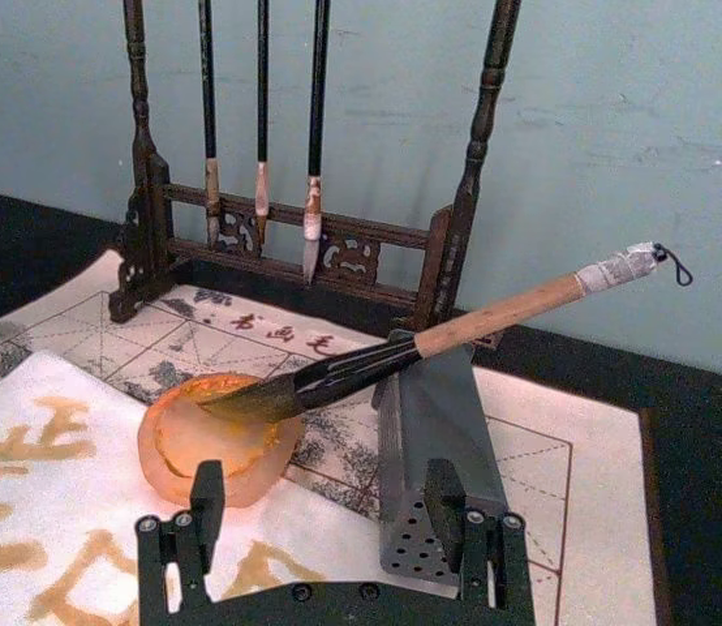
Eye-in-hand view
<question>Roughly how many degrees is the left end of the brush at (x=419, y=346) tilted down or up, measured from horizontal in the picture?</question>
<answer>21 degrees down.</answer>
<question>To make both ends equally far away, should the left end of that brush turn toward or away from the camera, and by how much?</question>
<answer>Turn it 13 degrees toward the camera.</answer>
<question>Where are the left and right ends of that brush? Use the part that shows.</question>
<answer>(x=208, y=426) and (x=666, y=251)</answer>
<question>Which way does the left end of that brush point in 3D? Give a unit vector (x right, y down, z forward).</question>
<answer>x=-0.89, y=0.38, z=0.27</answer>
